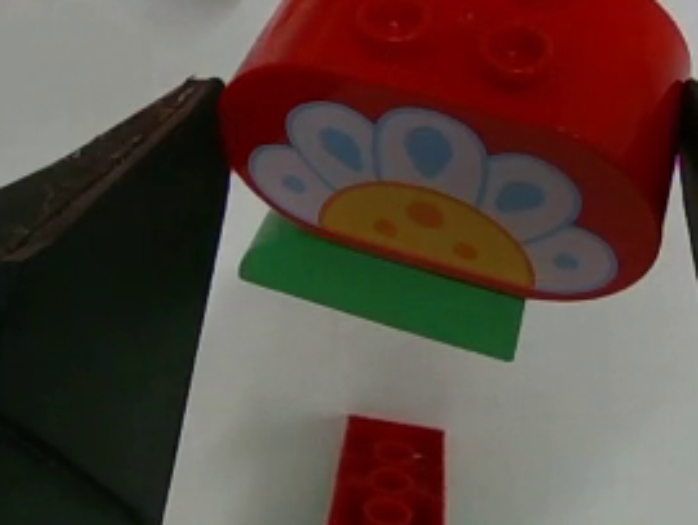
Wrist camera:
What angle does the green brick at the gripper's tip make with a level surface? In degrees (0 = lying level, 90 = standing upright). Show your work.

Ends: right (520, 333); left (247, 247)
Axis, left to right (right, down, forward): (0.95, 0.31, -0.08)
Up: (-0.08, 0.31, -0.95)
Result: 6 degrees.

